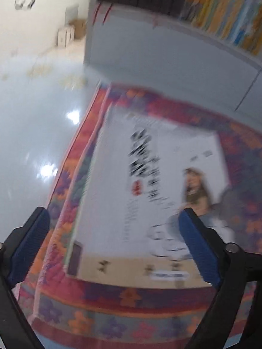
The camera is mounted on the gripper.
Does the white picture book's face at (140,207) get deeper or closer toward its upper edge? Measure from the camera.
Deeper

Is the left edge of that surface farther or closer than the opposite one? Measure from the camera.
Closer

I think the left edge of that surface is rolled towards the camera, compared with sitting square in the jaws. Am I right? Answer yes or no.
Yes

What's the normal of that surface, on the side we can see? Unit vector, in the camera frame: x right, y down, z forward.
x=0.25, y=-0.50, z=-0.83

